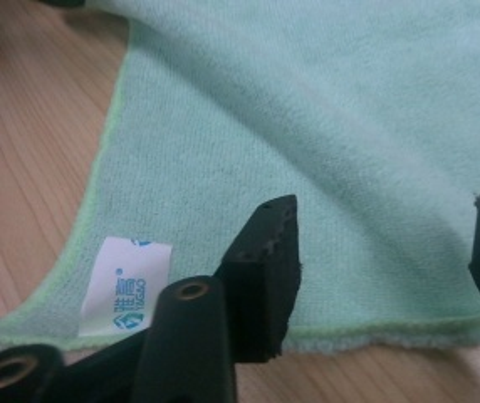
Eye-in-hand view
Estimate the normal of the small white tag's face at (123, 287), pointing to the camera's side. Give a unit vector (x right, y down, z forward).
[-0.35, -0.41, -0.84]
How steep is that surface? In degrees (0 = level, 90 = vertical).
0°.
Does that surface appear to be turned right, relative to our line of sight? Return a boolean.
False
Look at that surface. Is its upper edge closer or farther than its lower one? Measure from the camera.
Farther.
